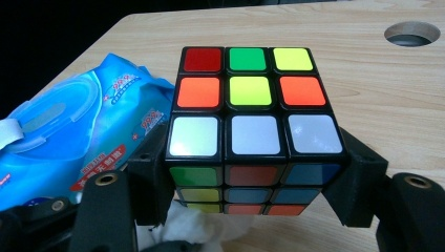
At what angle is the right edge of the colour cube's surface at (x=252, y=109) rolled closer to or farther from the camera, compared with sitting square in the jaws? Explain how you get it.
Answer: Normal (right, down, forward): (0.00, -0.51, -0.86)
Line between the fingertips: (1.00, 0.01, 0.01)
Result: closer by 1 degree
